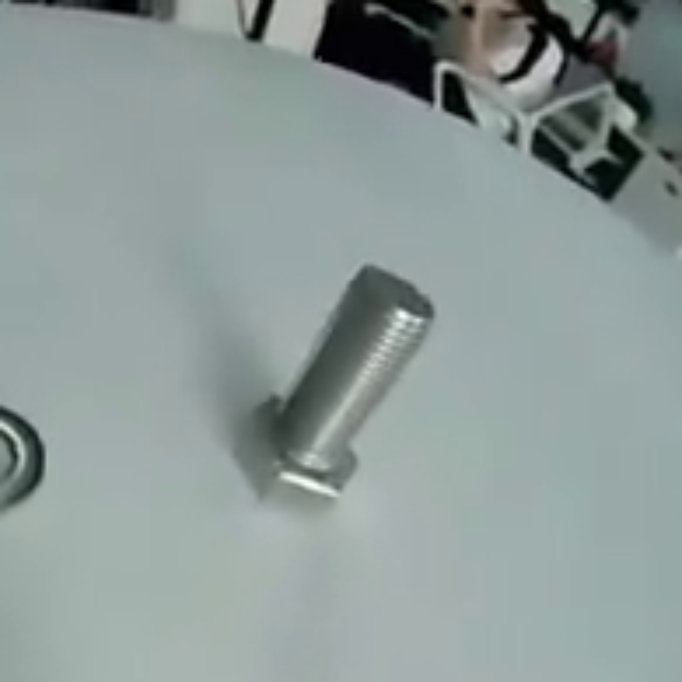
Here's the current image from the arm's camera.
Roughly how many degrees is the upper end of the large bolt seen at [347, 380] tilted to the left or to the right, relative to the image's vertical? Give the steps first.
Ends: upper [402, 279]; lower [287, 483]
Result: To the right by 30 degrees.
